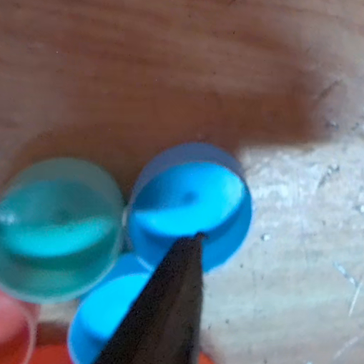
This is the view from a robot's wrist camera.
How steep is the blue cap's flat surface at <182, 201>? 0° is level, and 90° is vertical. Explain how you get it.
Normal (right, down, forward): [0.01, 0.60, -0.80]
Up: [0.05, 0.53, -0.85]
Result: 5°.
